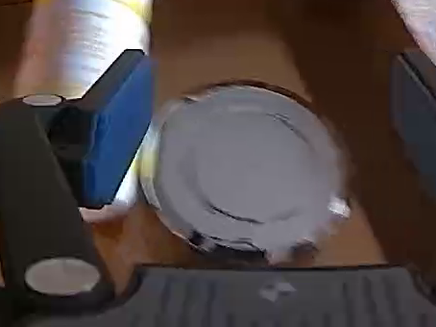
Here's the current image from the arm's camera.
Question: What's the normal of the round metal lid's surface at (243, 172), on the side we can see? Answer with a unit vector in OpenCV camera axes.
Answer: (0.11, -0.44, -0.89)

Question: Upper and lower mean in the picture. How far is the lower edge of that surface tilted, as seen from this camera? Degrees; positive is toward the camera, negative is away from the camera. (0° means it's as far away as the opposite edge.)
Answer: 26

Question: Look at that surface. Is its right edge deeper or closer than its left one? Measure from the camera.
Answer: Deeper

